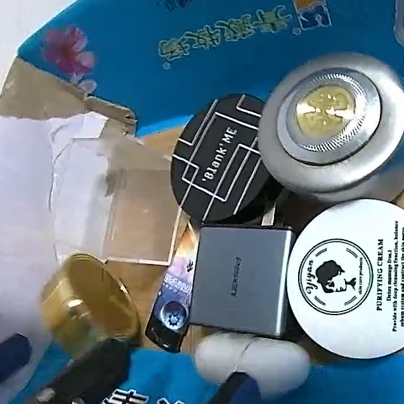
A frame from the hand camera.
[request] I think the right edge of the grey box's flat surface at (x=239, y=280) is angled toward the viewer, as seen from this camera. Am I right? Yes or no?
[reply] Yes
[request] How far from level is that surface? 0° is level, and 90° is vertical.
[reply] 5 degrees
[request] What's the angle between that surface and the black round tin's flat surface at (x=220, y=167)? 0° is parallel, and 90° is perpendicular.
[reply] 5 degrees
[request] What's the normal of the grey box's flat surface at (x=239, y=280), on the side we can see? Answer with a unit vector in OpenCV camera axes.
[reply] [-0.59, -0.30, -0.75]
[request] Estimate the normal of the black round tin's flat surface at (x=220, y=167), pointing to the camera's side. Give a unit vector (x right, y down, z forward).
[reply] [-0.58, -0.22, -0.78]
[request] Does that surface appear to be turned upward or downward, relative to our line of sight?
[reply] Up
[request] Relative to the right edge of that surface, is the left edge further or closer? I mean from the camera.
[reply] Further
